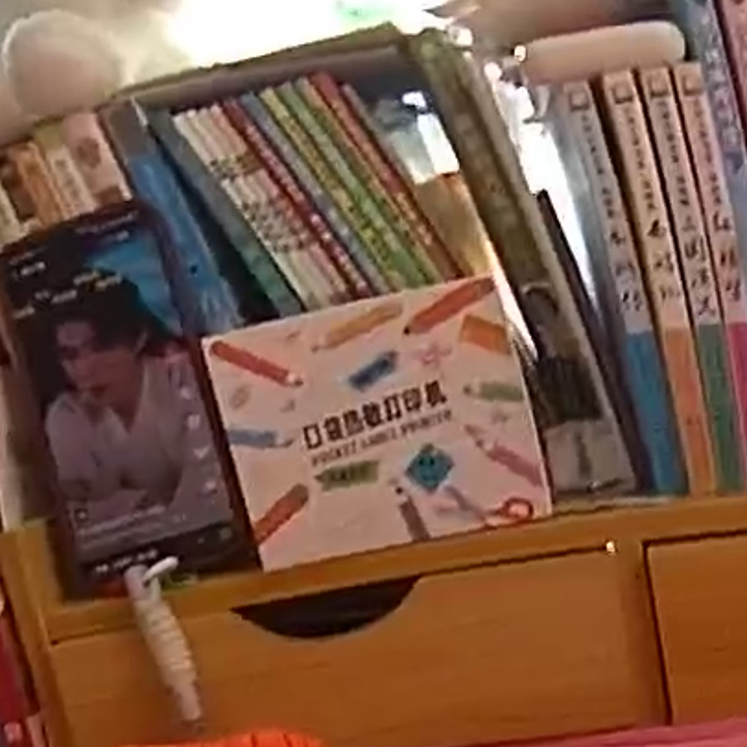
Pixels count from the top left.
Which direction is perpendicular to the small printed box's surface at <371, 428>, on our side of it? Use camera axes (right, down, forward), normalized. x=-0.08, y=0.00, z=-1.00
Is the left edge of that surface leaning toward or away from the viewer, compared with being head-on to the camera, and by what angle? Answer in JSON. {"direction": "away", "degrees": 5}
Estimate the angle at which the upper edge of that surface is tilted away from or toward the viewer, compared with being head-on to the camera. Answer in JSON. {"direction": "toward", "degrees": 2}
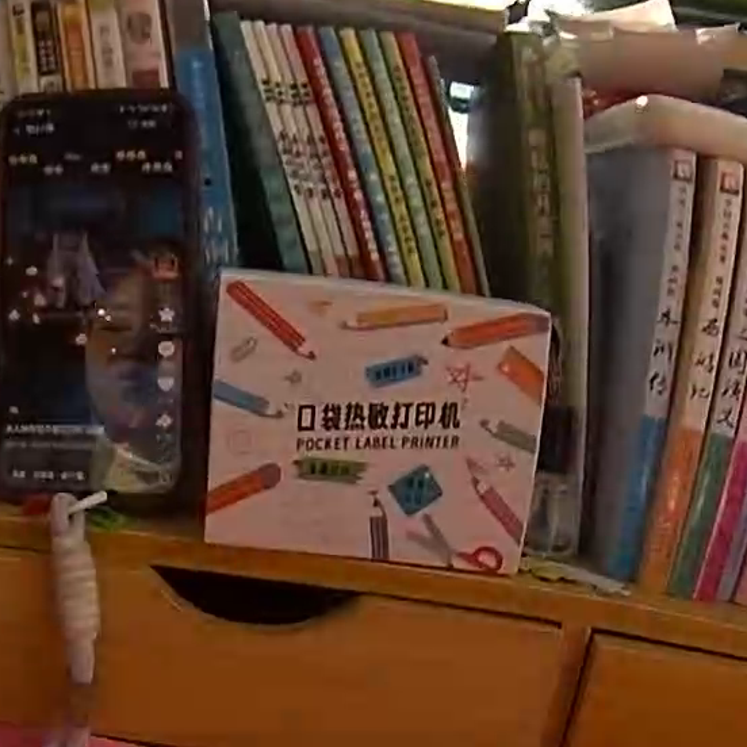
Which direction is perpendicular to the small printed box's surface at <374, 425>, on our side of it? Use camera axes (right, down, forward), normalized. x=0.13, y=0.11, z=-0.99
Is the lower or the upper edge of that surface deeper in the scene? lower
